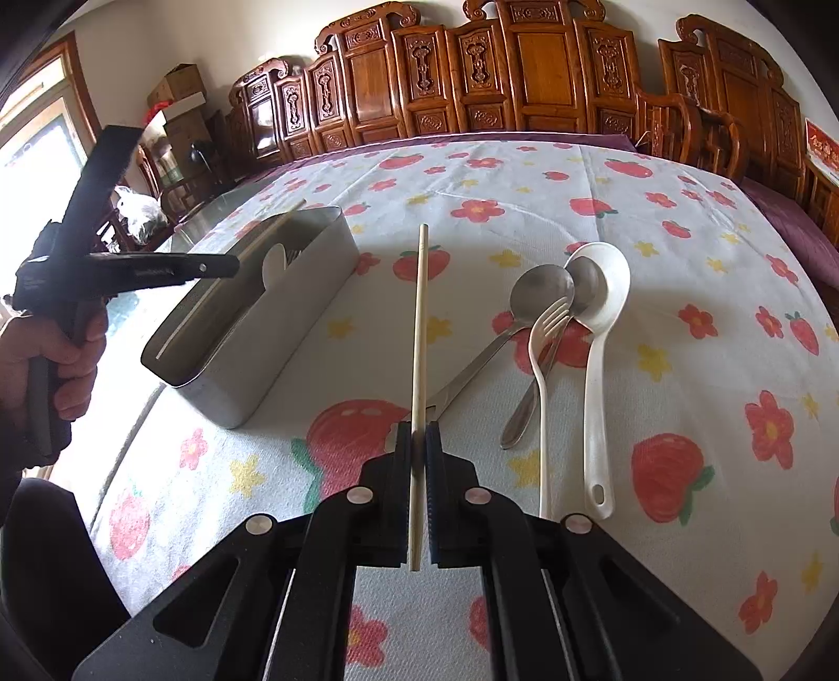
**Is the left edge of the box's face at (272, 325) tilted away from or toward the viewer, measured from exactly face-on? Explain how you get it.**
Normal (right, down, forward): (0.91, 0.15, -0.38)
Result: toward

